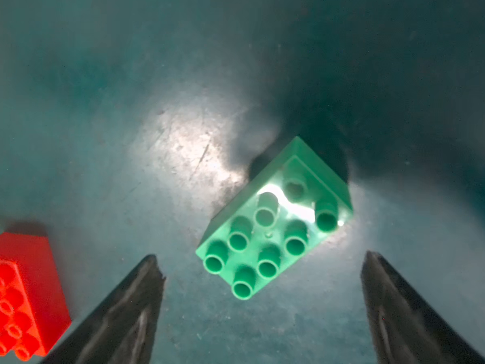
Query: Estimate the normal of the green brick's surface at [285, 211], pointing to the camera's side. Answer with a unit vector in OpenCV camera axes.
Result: (-0.24, 0.44, -0.87)
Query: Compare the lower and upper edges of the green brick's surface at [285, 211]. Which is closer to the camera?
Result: The upper edge.
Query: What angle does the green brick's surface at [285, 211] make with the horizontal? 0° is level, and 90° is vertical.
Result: 2°.
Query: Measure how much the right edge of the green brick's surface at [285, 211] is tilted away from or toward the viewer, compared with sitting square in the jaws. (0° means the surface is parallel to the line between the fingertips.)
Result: Toward the viewer by 11°.
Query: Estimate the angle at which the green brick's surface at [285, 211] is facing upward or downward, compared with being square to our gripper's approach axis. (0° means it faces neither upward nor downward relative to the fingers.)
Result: Upward by 12°.
